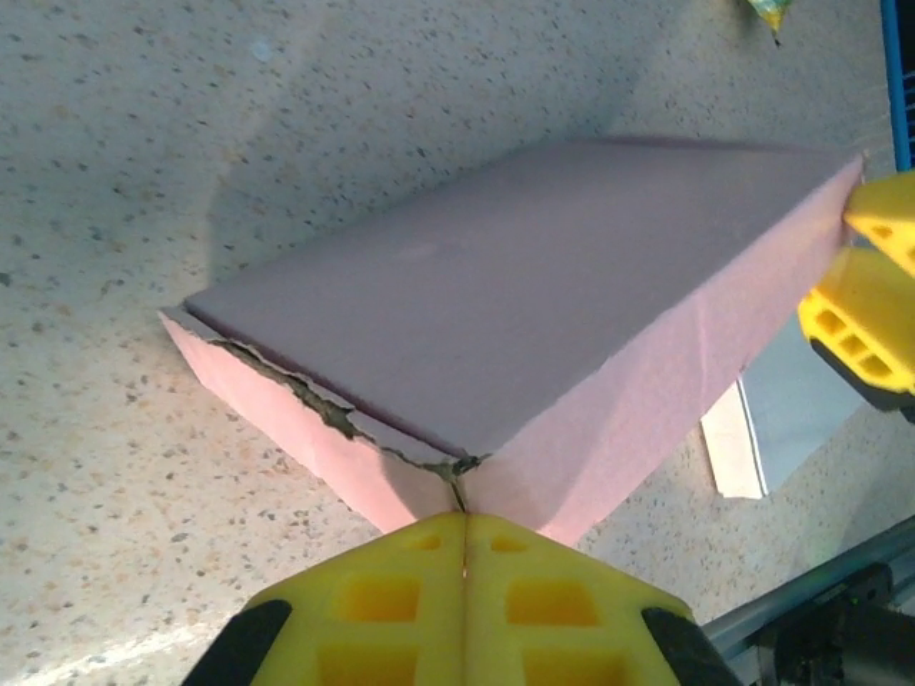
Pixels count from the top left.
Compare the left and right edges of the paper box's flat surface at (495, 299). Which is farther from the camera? the left edge
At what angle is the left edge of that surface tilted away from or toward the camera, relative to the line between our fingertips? 8 degrees away from the camera
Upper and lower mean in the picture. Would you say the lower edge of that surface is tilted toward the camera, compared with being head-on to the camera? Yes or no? yes
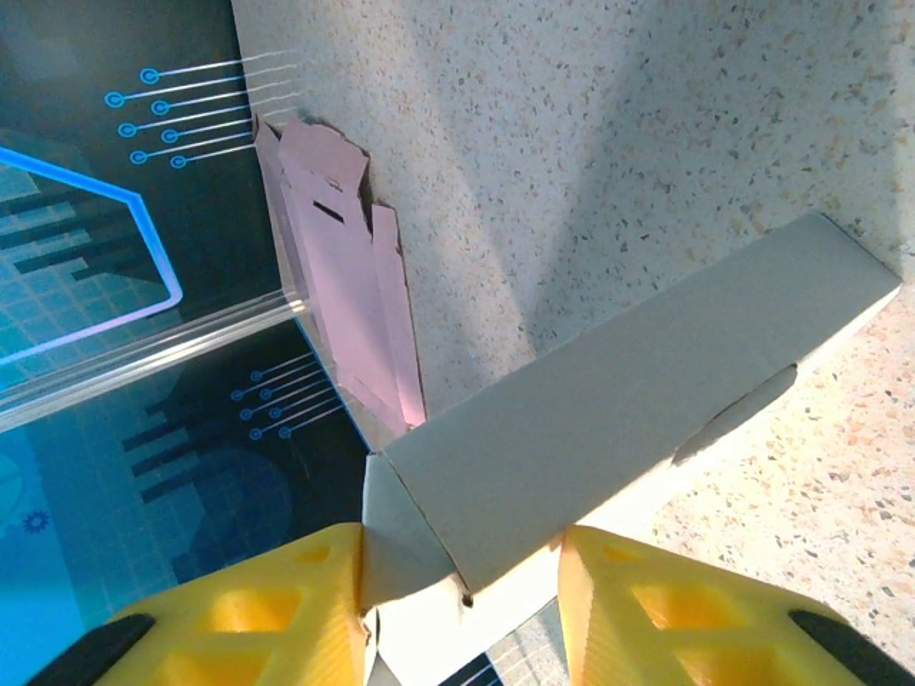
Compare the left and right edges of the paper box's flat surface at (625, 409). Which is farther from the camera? the right edge
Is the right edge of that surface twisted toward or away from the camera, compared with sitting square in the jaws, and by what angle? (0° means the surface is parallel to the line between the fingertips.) 7 degrees away from the camera
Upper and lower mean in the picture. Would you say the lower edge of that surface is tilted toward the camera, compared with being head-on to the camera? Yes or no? yes
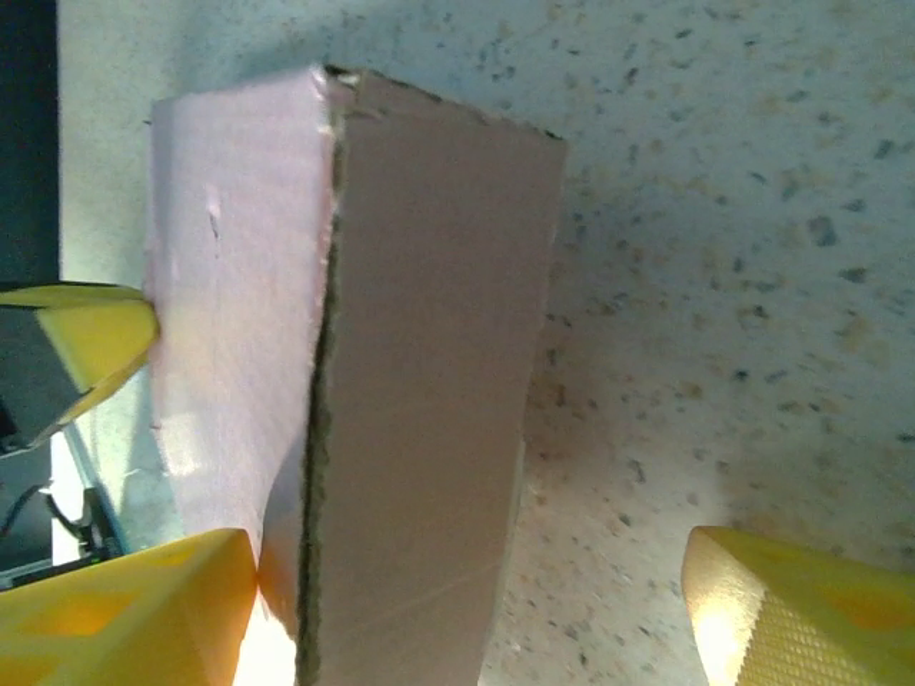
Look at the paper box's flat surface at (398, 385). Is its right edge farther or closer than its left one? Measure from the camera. farther
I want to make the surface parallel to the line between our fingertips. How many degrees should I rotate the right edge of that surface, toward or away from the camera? turn it 37 degrees toward the camera
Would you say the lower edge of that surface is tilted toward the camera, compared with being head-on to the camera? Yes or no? no
